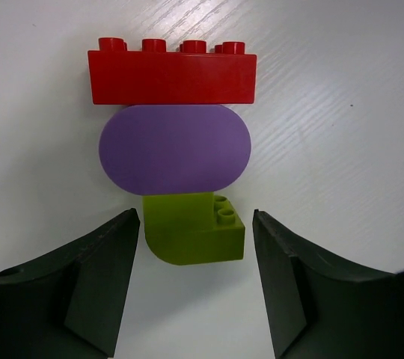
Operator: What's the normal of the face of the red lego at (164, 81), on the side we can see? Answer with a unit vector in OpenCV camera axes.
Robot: (0.14, 0.32, -0.94)
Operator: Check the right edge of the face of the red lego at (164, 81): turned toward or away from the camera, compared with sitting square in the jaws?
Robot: away
